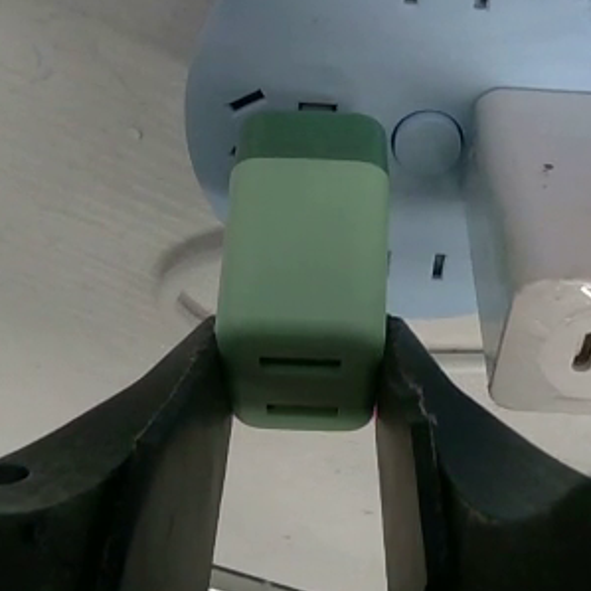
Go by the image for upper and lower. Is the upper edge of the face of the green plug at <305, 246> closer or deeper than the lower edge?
deeper
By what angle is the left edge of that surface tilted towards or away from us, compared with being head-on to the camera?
away from us by 5°
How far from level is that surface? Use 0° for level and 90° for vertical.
64°
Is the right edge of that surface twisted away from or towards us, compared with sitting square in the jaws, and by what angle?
towards us by 2°
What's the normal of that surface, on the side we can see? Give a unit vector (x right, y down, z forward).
x=-0.08, y=-0.36, z=-0.93
